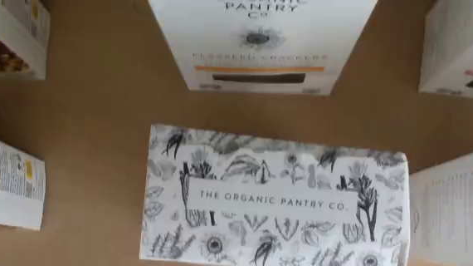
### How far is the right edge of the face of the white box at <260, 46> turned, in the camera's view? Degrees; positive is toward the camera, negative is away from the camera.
2

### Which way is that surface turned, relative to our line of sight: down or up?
down

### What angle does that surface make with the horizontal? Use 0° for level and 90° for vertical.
88 degrees

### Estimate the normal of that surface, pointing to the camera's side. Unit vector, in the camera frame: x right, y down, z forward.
x=-0.02, y=0.98, z=-0.22

